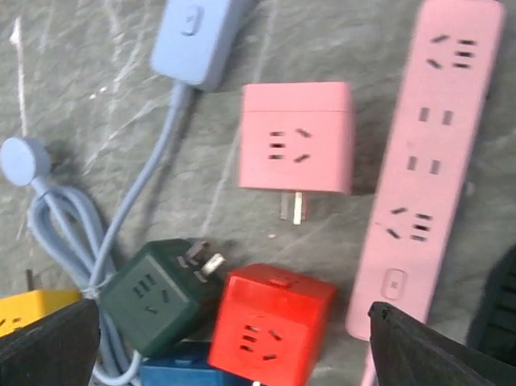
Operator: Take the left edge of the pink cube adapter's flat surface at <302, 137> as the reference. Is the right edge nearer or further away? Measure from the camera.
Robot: Nearer
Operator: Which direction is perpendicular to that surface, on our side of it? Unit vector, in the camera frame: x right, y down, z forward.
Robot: (-0.29, -0.06, -0.96)
